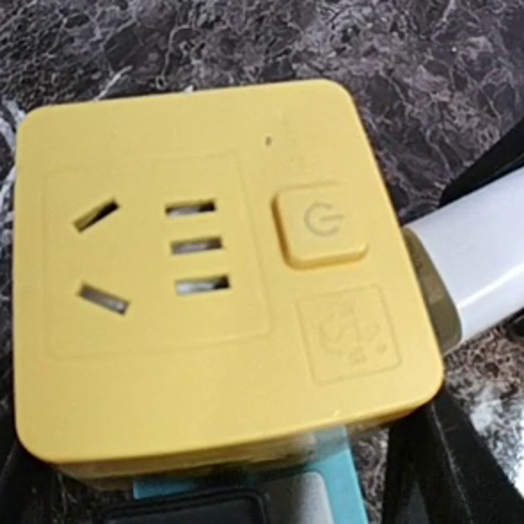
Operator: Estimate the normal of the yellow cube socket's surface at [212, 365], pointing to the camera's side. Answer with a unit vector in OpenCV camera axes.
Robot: (0.11, -0.41, -0.90)
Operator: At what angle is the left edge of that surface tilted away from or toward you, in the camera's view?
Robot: Toward me by 3 deg
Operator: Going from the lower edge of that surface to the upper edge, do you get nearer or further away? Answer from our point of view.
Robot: Further away
